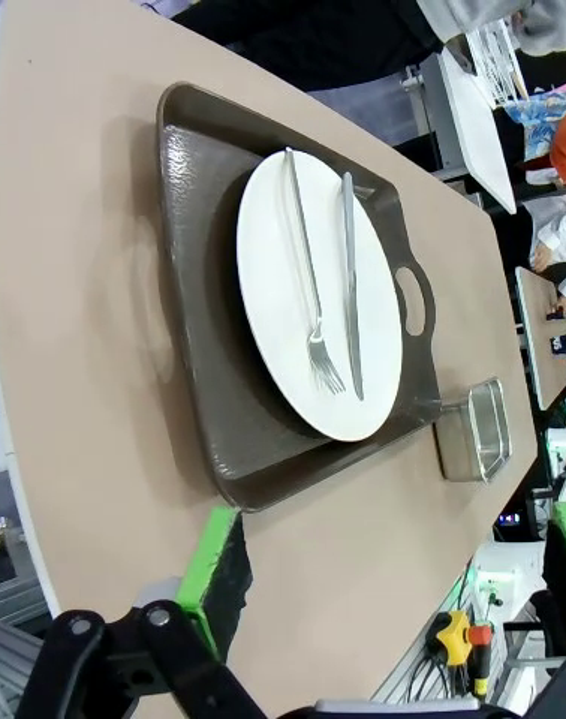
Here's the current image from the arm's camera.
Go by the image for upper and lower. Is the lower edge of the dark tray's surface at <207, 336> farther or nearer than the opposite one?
Nearer.

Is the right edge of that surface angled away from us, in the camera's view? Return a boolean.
True

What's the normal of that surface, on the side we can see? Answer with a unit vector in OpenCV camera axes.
(0.75, -0.16, -0.65)

